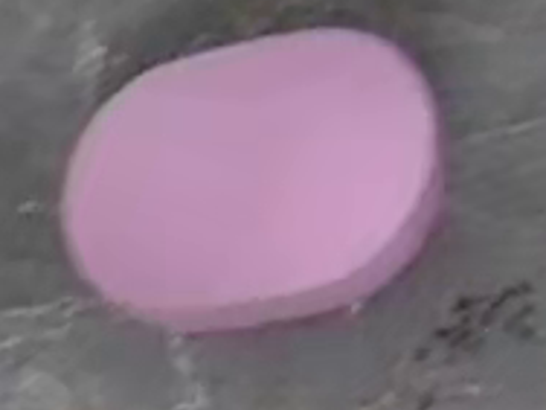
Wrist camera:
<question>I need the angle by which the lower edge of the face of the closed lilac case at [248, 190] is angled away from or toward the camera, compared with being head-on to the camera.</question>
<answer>toward by 16 deg</answer>
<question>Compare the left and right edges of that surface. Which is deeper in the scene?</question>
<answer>left</answer>
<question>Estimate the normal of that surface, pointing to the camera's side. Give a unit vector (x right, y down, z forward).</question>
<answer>x=-0.21, y=-0.26, z=-0.94</answer>
